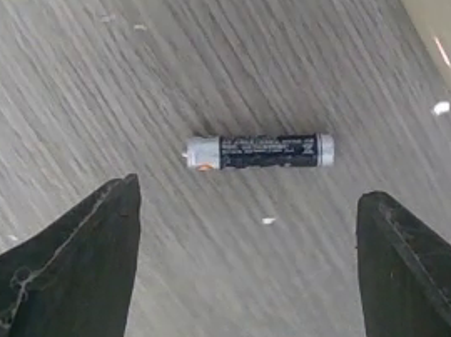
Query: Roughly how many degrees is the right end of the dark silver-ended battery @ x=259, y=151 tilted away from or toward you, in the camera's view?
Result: 0 deg.
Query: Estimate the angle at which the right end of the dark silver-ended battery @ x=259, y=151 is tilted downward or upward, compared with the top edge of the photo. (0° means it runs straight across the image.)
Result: Up by 3 deg.
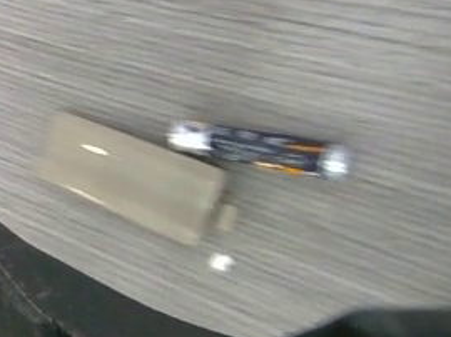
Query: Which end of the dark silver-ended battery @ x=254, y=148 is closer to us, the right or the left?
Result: Right.
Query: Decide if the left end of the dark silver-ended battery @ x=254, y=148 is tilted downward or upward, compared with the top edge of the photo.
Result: Up.
